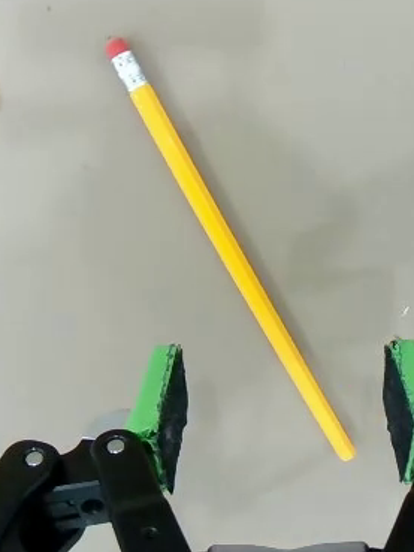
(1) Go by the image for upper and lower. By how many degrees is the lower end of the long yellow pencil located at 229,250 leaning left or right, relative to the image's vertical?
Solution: 29 degrees right.
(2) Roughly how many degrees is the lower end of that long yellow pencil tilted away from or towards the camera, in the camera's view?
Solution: 21 degrees away.
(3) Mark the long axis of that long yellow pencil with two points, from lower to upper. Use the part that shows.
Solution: 350,459 and 113,38
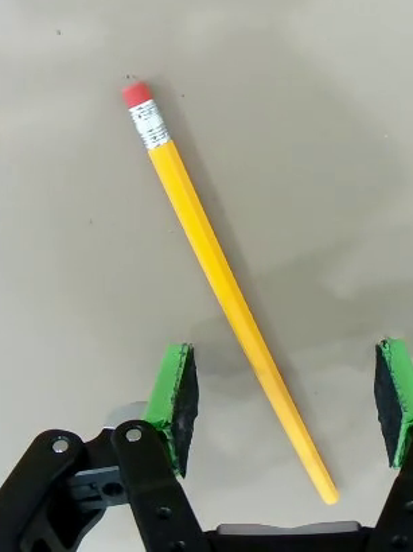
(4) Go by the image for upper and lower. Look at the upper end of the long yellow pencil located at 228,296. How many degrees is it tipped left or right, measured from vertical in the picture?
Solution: 26 degrees left.
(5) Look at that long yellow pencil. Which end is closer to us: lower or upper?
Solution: Upper.
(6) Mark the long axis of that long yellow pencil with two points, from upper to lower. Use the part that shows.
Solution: 131,85 and 334,502
